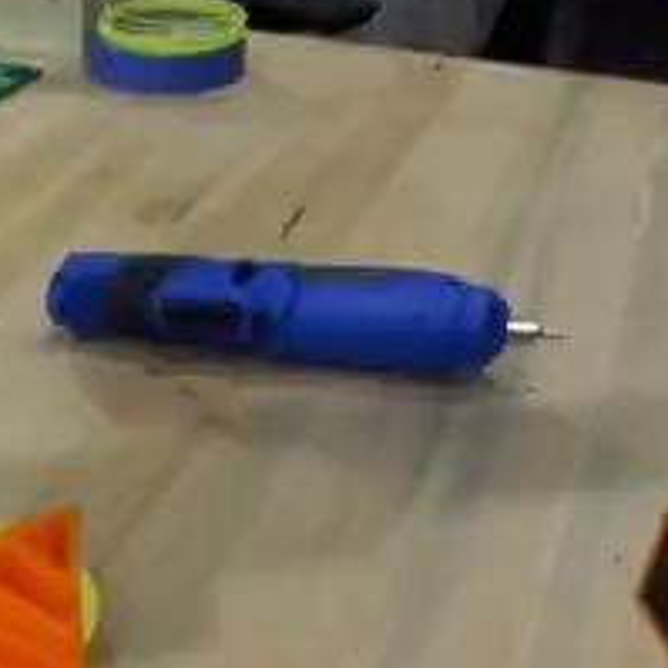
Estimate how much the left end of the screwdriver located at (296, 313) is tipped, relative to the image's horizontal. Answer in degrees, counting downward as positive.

-6

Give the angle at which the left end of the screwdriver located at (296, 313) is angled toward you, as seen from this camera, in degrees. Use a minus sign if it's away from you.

-6

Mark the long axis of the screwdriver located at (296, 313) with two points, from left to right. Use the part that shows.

(48, 287) and (561, 340)

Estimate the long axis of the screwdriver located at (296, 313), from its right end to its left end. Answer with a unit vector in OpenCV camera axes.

x=-0.99, y=-0.12, z=0.06

